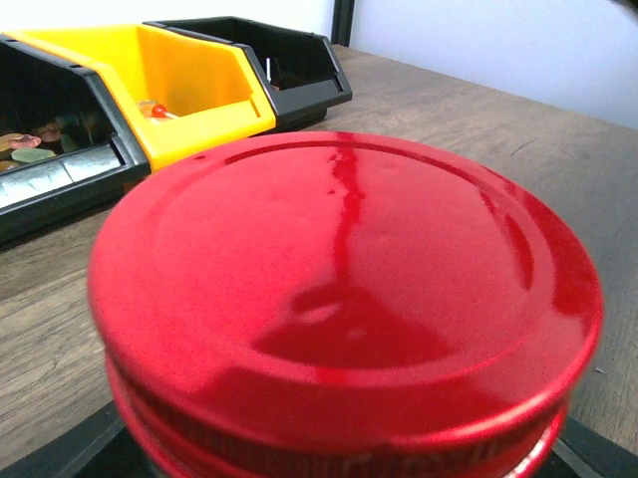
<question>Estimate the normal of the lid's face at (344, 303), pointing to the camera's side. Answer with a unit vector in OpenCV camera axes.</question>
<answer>(0.04, -0.75, -0.67)</answer>
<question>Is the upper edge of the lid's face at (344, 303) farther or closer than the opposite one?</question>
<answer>Farther</answer>
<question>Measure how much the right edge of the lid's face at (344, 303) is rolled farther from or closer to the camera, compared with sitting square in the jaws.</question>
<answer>3° farther</answer>
